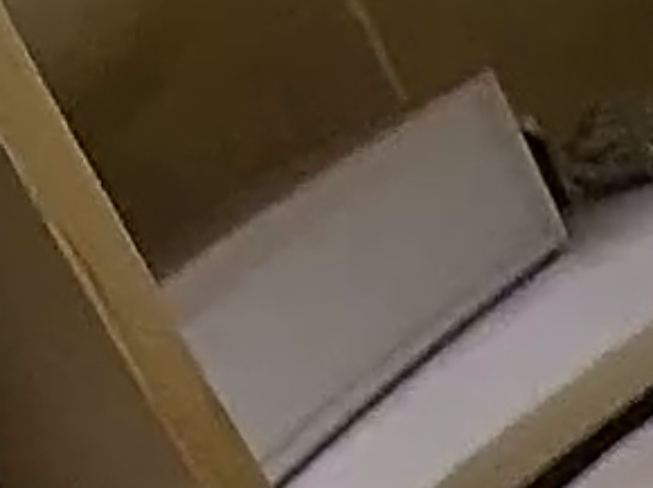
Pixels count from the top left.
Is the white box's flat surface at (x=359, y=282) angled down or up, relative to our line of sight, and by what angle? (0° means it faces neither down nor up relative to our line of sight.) Up by 15°
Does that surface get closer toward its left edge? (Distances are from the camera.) Yes
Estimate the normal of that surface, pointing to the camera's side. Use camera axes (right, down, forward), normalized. x=0.65, y=-0.22, z=-0.73
